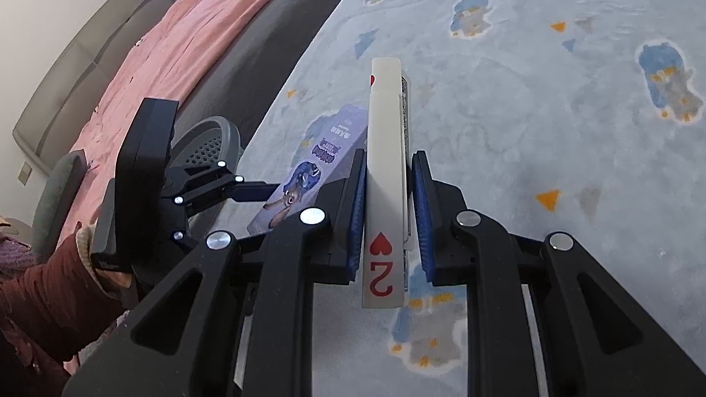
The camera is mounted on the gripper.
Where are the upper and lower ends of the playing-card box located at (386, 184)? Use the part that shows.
(388, 58) and (384, 308)
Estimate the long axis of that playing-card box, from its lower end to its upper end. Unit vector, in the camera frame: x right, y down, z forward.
[0.07, -0.95, 0.31]
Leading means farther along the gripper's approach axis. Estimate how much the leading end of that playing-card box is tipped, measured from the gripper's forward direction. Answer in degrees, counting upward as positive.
35
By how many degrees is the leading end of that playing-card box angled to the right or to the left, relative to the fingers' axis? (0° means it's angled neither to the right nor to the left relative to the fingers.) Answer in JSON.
{"direction": "right", "degrees": 1}
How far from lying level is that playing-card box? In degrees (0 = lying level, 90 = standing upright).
6 deg
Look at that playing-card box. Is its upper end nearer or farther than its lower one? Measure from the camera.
Farther
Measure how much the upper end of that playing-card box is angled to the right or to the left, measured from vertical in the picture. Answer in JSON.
{"direction": "right", "degrees": 1}
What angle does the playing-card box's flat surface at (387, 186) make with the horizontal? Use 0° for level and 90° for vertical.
25 deg
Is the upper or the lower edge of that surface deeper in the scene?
Upper
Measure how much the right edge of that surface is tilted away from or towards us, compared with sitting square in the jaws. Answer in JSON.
{"direction": "towards", "degrees": 2}
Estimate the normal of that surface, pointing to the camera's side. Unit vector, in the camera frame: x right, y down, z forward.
[-0.13, -0.32, -0.94]
